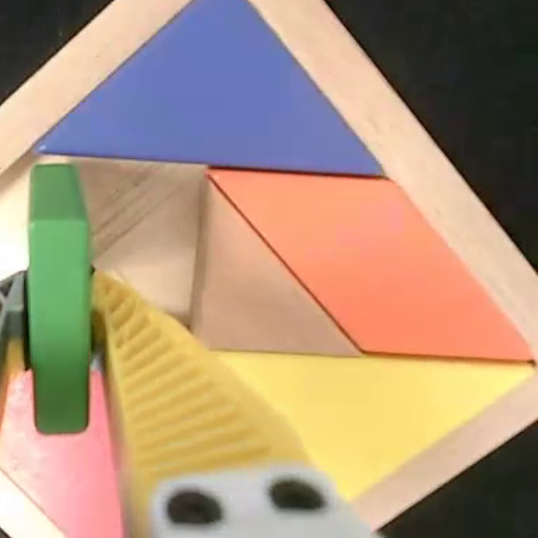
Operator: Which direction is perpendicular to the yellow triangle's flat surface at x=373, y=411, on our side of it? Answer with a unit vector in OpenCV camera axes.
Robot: (0.24, 0.35, -0.90)
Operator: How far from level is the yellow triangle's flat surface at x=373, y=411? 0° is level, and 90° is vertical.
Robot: 1°
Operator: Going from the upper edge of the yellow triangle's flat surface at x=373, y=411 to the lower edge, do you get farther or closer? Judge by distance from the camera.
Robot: farther
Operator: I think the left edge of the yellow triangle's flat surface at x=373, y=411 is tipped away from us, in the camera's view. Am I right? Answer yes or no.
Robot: no
